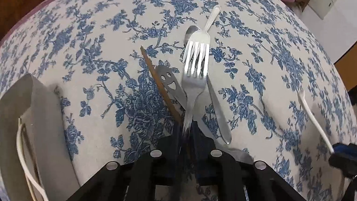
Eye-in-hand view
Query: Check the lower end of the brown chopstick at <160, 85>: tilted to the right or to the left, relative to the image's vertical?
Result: Right.
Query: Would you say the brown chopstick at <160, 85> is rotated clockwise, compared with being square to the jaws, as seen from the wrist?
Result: No.
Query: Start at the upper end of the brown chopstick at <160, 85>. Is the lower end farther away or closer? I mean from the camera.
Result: Closer.
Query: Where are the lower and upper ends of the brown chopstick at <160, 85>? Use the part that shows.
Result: <180, 124> and <140, 46>
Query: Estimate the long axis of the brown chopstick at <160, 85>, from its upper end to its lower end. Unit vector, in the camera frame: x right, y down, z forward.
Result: [0.47, 0.84, -0.28]
